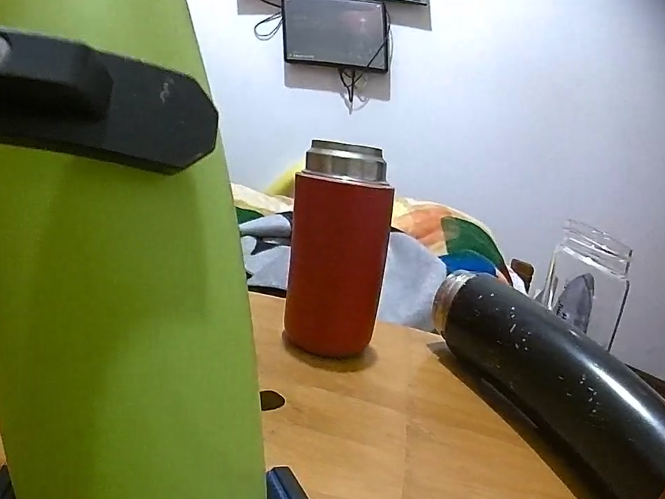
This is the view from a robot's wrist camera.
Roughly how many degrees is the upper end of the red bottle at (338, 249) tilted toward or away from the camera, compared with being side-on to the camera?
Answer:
13 deg toward the camera
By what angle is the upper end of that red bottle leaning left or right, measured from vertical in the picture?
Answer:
7 deg right
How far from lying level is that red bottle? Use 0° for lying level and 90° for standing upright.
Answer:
90 deg
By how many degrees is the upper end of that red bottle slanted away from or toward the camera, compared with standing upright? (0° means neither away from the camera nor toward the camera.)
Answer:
0 deg
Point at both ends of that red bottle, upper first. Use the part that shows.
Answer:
(346, 143) and (321, 355)
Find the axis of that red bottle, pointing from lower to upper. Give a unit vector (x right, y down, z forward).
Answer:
[0.14, -0.97, -0.22]
